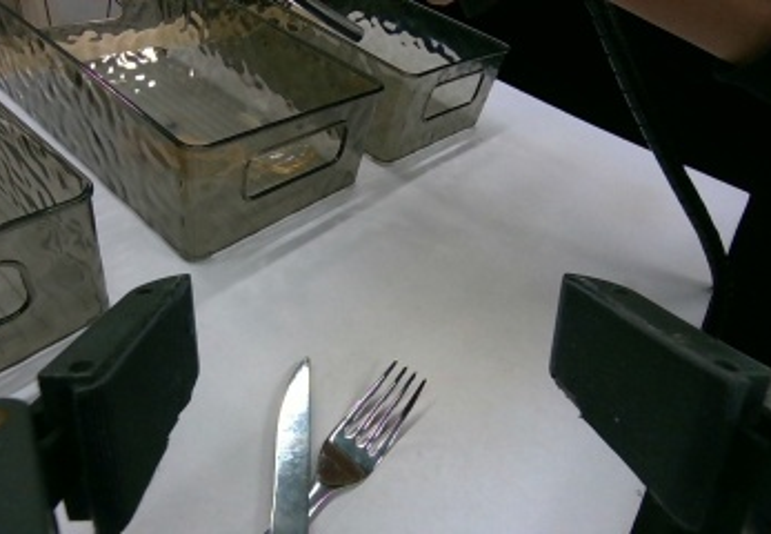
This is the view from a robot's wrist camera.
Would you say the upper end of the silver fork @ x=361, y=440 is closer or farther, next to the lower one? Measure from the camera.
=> farther
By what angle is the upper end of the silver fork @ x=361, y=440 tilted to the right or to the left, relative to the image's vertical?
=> 36 degrees right
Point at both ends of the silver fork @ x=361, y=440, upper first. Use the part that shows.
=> x=411, y=371 and x=306, y=514
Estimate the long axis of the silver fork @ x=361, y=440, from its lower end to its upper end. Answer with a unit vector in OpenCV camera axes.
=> (0.48, -0.47, 0.74)
